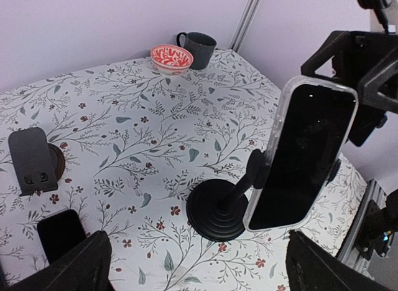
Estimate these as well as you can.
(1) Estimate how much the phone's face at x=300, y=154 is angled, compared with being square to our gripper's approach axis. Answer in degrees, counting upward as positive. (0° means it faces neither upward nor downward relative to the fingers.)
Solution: -3
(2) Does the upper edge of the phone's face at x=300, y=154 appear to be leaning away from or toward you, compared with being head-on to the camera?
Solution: Toward me.
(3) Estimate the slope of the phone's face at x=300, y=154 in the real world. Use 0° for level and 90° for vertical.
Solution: 68°.
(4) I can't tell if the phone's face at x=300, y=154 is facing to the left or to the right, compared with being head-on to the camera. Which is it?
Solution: To the right.
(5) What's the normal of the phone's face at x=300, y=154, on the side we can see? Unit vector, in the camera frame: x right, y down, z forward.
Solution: [0.12, 0.50, -0.86]
